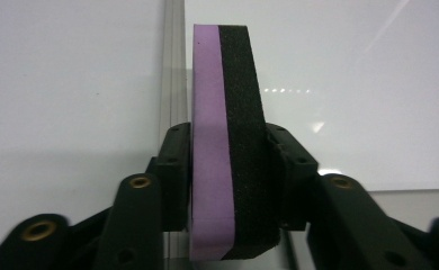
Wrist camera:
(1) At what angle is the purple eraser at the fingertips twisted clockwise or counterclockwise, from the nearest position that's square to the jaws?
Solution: 0 degrees.
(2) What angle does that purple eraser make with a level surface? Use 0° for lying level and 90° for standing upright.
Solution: 6 degrees.
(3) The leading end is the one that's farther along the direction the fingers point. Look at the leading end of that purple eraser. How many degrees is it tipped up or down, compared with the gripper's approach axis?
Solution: 46 degrees up.
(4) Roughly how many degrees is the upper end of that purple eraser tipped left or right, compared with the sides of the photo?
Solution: 1 degree left.
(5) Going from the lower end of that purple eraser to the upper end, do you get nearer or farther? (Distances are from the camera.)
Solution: Farther.
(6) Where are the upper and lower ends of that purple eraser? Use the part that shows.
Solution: (210,24) and (213,260)
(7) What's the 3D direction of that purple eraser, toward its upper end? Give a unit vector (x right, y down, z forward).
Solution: x=-0.02, y=-0.90, z=0.44
